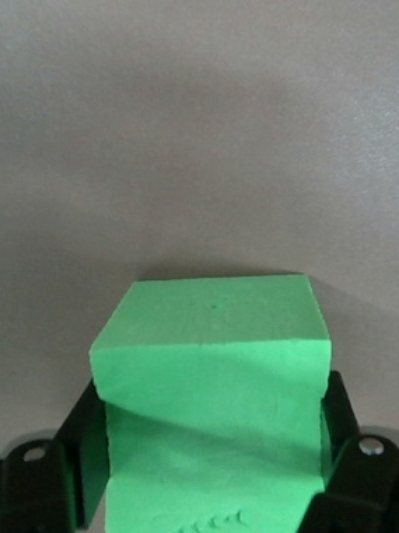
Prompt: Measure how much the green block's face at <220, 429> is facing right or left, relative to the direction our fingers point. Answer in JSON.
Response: {"direction": "left", "degrees": 1}

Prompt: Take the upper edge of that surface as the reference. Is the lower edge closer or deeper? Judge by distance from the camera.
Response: Deeper

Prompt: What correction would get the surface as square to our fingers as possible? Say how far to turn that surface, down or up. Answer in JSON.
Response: {"turn": "none", "degrees": 0}

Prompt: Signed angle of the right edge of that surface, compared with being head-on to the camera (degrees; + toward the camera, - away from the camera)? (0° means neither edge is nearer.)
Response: 4

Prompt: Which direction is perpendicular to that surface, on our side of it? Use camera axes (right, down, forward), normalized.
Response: (-0.11, 0.23, -0.97)

